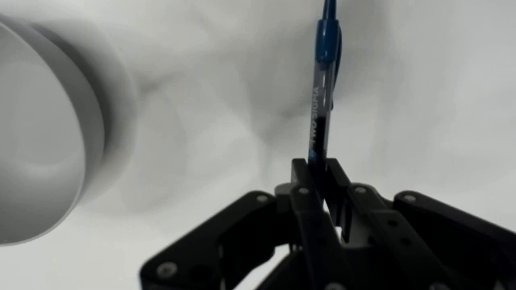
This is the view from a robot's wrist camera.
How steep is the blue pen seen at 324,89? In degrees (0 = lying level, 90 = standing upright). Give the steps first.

Ends: lower 316,169; upper 333,0
Axis, upper to lower (right, down, forward): [-0.05, 0.98, 0.21]
Up: [-0.07, 0.33, -0.94]
Result: 7 degrees

